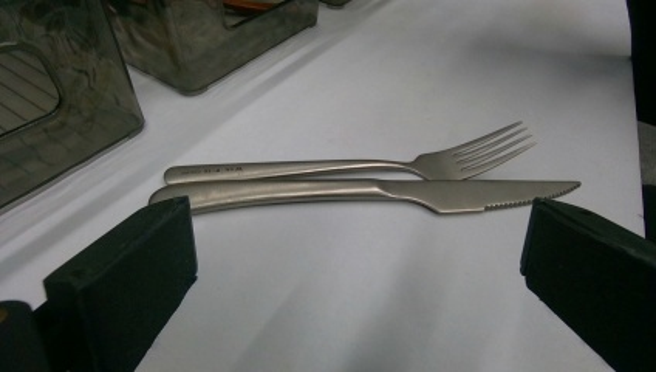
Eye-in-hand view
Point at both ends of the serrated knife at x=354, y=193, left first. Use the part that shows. x=149, y=191 and x=579, y=195
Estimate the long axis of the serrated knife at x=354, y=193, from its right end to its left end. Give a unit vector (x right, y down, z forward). (-0.99, -0.01, -0.12)
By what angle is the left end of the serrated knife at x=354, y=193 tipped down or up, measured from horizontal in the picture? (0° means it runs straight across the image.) 0°.
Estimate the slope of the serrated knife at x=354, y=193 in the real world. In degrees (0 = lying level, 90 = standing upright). 0°.
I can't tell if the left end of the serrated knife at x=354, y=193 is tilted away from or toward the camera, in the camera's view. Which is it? Toward the camera.
